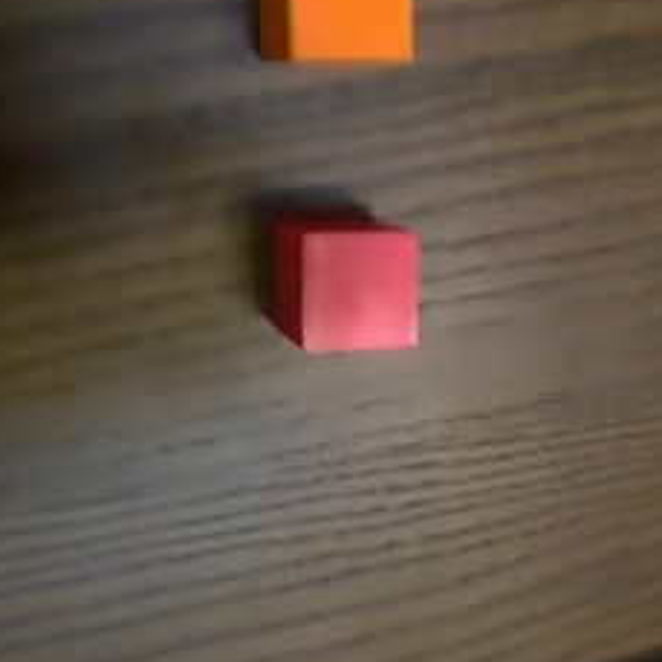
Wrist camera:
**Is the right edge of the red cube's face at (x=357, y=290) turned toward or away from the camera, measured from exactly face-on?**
Away from the camera

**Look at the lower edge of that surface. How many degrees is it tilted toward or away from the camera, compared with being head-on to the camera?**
Away from the camera by 11 deg

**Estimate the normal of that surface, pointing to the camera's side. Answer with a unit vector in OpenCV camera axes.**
(0.29, 0.22, -0.93)

